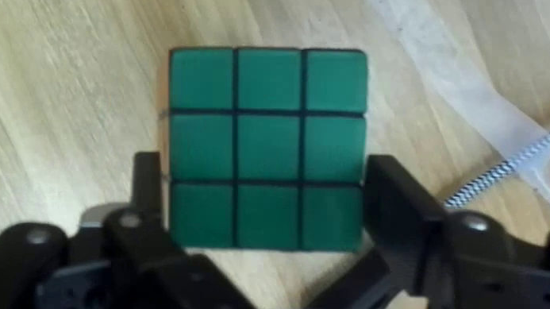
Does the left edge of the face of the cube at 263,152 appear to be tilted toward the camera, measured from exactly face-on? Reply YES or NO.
YES
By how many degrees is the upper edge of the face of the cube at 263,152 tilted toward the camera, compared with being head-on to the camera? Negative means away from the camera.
7
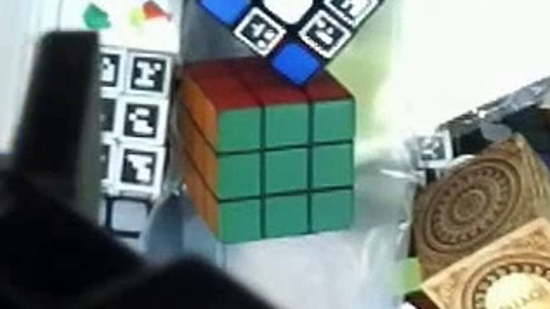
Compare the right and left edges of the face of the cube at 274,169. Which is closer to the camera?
left
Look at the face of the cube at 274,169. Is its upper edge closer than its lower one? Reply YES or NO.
YES
